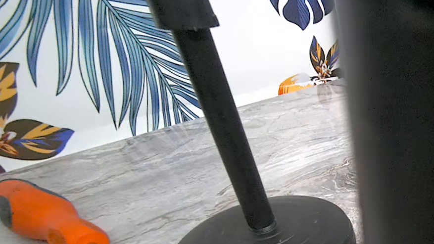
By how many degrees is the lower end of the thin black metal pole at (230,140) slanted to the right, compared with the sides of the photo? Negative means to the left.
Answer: 20
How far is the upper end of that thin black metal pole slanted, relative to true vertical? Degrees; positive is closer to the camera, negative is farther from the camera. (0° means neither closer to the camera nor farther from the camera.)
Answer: 4
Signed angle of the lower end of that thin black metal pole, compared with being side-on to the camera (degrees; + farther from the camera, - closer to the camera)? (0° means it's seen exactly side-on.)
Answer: 22
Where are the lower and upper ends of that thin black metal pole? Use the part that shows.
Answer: (264,231) and (190,29)
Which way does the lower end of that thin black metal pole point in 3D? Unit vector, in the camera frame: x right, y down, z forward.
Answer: x=0.24, y=0.92, z=0.32
